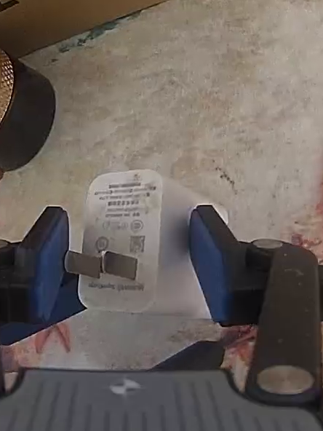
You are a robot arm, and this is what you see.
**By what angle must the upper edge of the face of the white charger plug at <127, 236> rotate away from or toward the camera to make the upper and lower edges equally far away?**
Turn it 11° toward the camera

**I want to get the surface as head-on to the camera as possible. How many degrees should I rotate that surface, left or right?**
Turn it 29° right

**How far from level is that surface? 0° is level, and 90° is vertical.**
5°

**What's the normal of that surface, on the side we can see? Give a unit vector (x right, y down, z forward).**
(-0.43, -0.19, -0.88)

